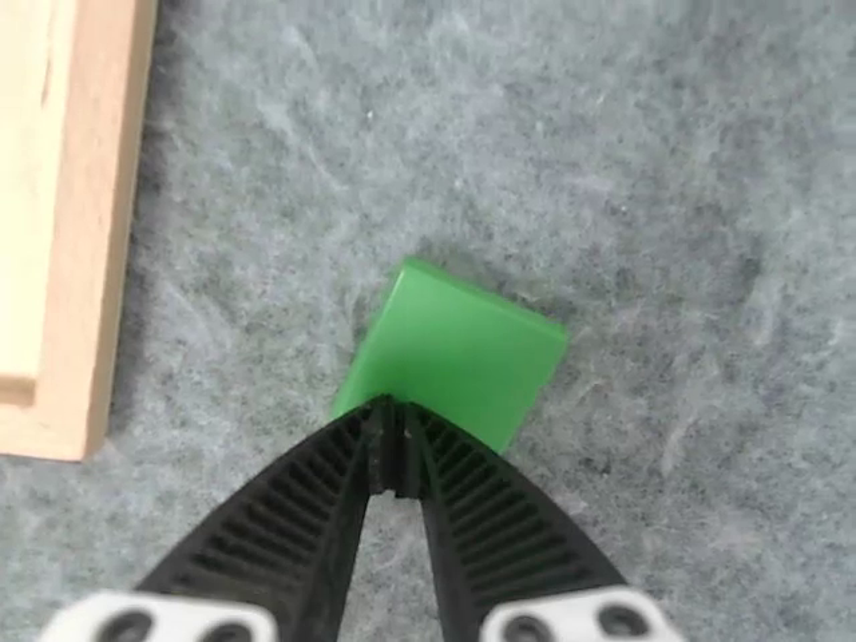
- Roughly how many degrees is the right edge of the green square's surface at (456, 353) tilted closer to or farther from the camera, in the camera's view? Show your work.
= Normal (right, down, forward): (0.03, 0.26, -0.96)
Result: Farther from the camera by 5°
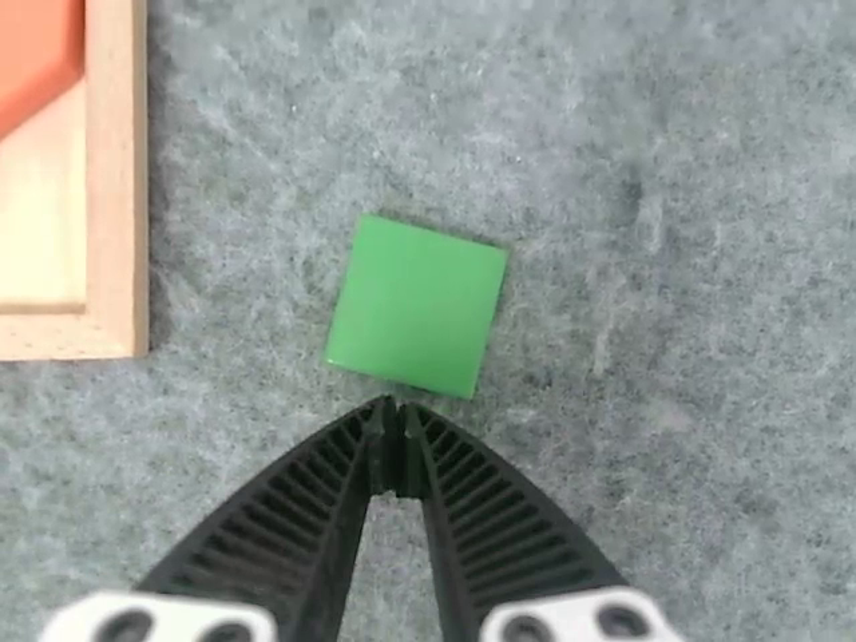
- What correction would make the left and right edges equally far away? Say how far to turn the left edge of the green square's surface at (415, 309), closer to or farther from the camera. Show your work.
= Normal (right, down, forward): (0.12, -0.03, -0.99)
Result: Turn it farther from the camera by 6°
